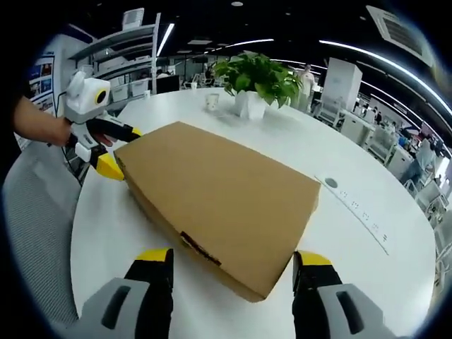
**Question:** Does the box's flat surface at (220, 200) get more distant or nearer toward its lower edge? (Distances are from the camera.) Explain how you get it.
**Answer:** Normal (right, down, forward): x=0.04, y=-0.80, z=-0.61
Result: Nearer

